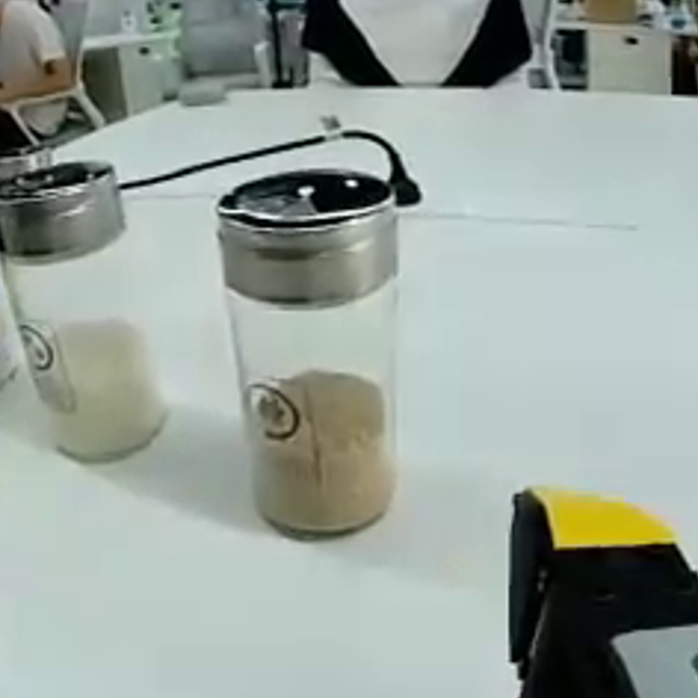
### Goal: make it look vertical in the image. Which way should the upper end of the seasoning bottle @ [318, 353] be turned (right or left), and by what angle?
turn it 4 deg right

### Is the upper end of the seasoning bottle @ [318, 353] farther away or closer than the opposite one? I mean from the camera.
closer

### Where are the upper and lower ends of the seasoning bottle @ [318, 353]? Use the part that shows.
[302, 171] and [330, 534]

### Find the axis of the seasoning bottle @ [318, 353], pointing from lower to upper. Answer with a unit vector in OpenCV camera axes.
x=-0.05, y=-0.85, z=-0.53

